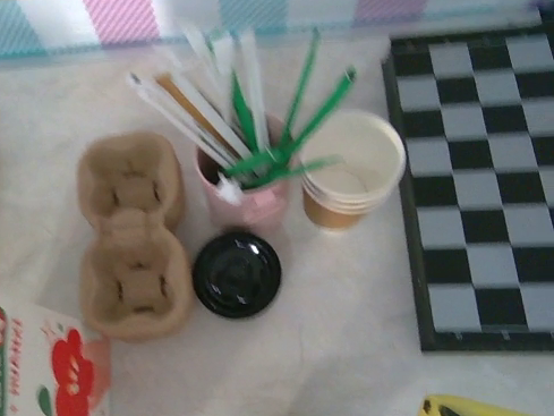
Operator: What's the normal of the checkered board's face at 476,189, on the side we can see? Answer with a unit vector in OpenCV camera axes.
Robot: (0.04, -0.40, -0.92)
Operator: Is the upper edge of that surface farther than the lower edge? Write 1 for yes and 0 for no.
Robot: 1
